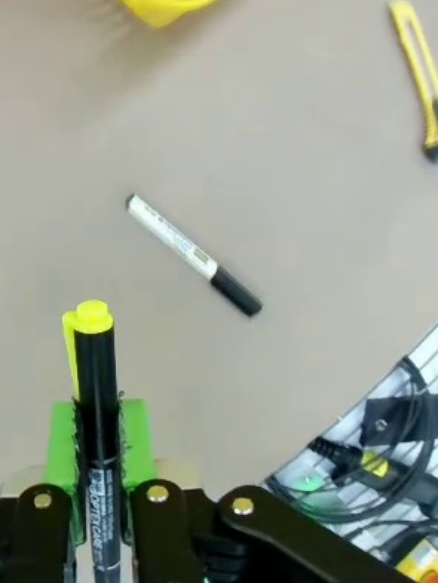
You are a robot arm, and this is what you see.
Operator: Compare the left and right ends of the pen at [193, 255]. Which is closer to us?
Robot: left
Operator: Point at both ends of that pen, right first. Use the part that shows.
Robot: [257, 311] and [127, 199]
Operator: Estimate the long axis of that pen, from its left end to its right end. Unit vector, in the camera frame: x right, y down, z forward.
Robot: (0.74, 0.64, 0.23)
